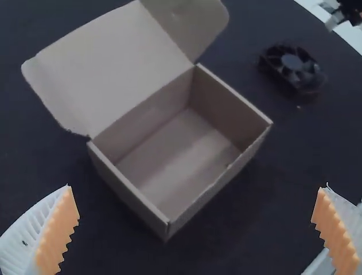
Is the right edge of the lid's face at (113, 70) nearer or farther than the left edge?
farther
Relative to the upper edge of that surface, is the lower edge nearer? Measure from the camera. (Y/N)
Y
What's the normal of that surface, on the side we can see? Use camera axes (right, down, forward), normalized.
(0.38, -0.24, -0.90)
